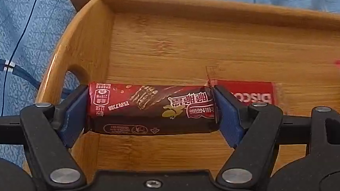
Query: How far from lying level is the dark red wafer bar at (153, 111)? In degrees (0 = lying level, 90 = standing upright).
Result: 2 degrees
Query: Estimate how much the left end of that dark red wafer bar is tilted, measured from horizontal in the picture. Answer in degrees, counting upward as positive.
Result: 2
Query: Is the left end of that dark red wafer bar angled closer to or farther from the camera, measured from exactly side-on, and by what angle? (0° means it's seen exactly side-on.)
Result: Closer to the camera by 2 degrees
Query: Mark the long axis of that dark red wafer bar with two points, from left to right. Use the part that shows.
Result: (86, 107) and (219, 112)
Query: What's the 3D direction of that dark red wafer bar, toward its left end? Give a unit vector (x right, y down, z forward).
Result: [-1.00, -0.04, -0.09]
